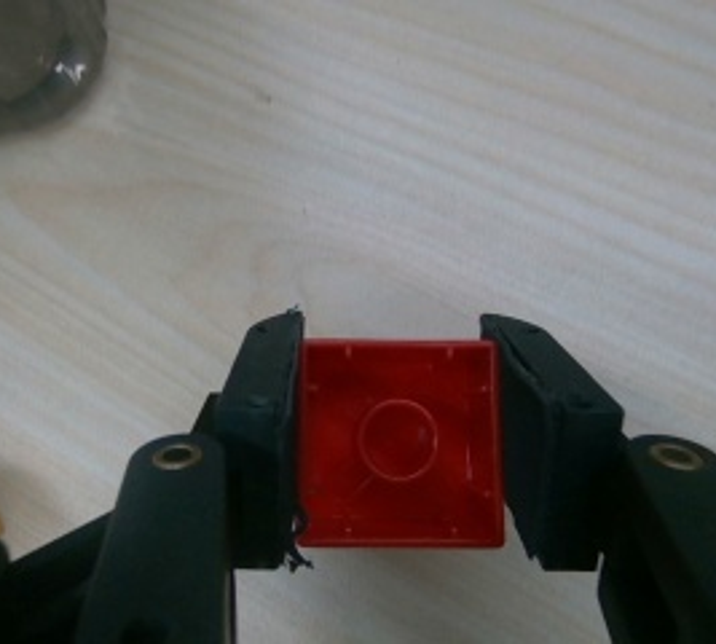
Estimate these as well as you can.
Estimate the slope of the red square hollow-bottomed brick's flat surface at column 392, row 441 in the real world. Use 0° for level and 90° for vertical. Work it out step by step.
Normal (right, down, forward): x=-0.01, y=-0.24, z=-0.97
Up: x=-0.05, y=-0.27, z=-0.96
Result: 3°

